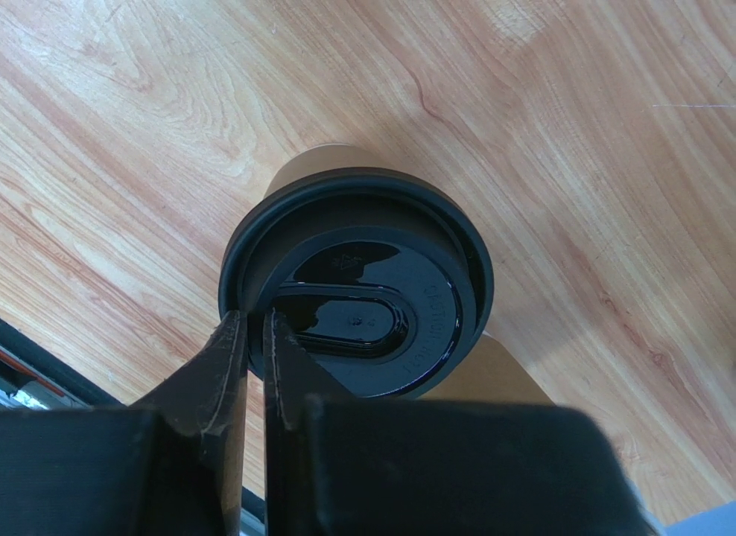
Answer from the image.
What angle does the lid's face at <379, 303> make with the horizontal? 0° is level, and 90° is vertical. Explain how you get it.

Normal (right, down, forward): (0.16, 0.51, -0.85)
Up: (0.15, 0.47, -0.87)
Result: 3°

